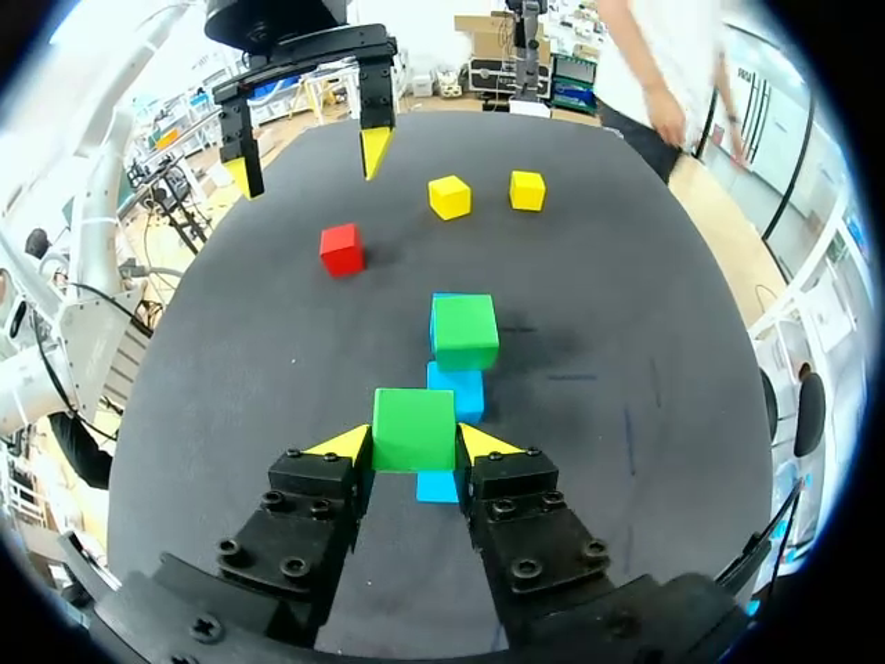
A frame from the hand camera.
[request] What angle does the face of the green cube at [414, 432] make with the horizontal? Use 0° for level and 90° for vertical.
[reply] 7 degrees.
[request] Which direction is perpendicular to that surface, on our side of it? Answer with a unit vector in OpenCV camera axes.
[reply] x=0.08, y=-0.46, z=-0.89
